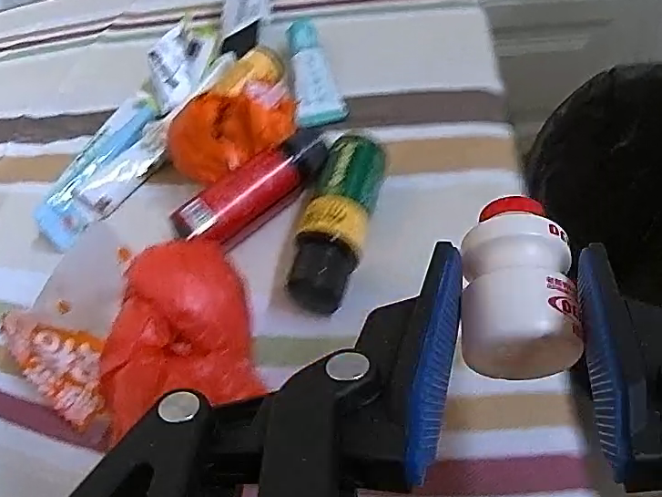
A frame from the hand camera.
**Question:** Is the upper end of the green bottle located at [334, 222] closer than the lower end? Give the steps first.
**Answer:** Ends: upper [363, 135]; lower [308, 311]
Axis, lower to upper (right, down, forward): x=0.26, y=-0.82, z=0.50
Result: no

